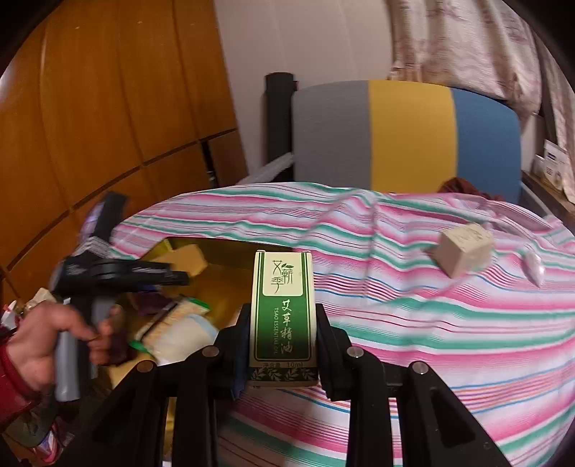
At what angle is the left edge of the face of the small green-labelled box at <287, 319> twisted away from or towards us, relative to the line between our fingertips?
0°
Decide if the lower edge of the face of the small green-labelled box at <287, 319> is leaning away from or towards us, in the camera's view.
towards
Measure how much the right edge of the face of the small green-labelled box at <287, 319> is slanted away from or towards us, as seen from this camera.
2° away
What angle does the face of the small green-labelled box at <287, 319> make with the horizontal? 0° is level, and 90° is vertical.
21°
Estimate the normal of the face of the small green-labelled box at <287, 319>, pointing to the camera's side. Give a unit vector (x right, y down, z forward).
x=0.03, y=-0.64, z=-0.76
